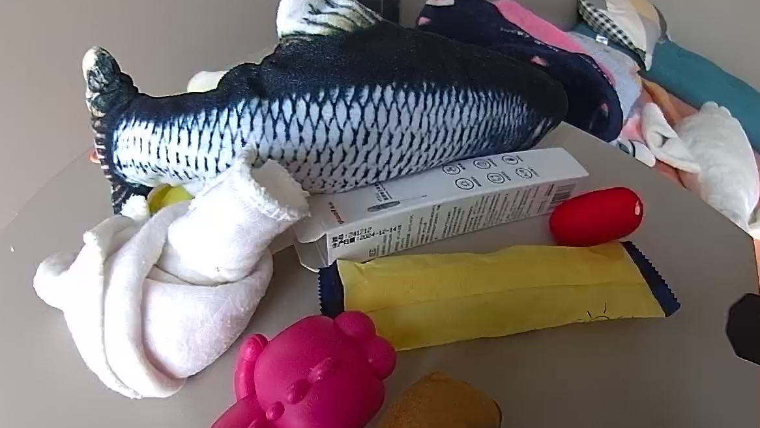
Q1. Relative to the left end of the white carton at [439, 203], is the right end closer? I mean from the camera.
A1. Nope

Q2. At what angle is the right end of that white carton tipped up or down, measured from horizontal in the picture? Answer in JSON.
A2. {"direction": "up", "degrees": 15}

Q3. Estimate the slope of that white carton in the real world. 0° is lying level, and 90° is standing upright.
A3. 1 deg

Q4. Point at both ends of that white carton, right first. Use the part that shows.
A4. [586, 172] and [295, 248]

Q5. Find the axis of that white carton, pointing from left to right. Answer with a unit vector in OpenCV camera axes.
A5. x=0.91, y=-0.27, z=0.32

